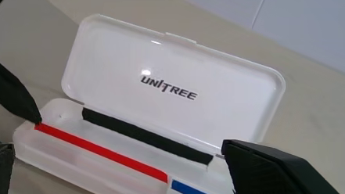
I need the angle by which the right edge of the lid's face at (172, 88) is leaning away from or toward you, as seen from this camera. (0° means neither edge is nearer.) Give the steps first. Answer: Normal (right, down, forward): x=0.04, y=0.00, z=-1.00
Result: 2° away
